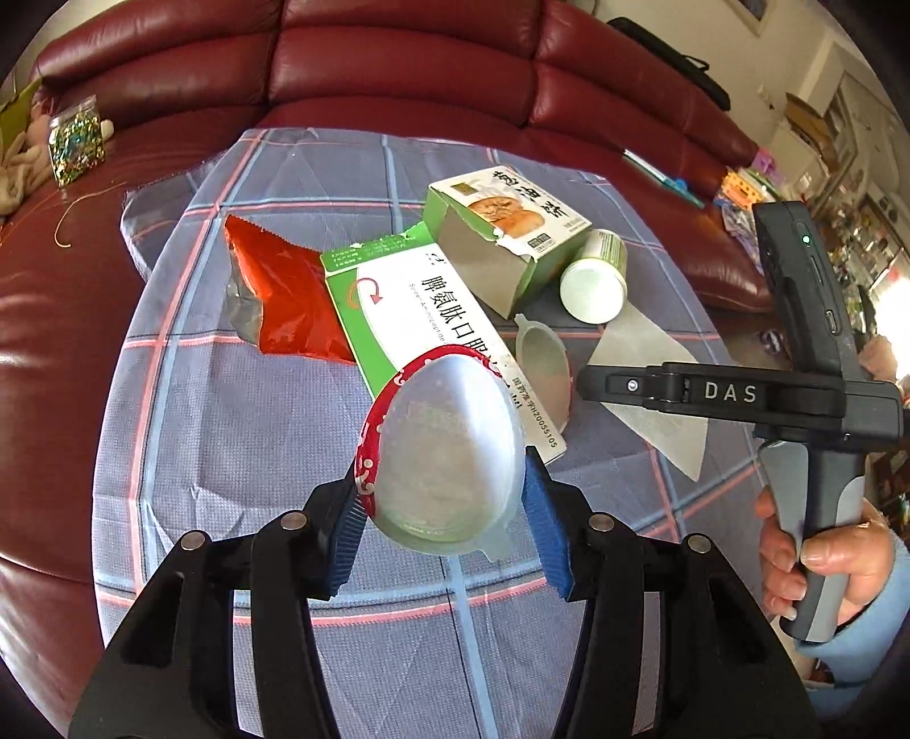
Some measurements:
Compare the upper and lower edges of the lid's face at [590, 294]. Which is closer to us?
The upper edge
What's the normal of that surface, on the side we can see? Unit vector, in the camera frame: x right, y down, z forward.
x=-0.42, y=0.65, z=-0.63
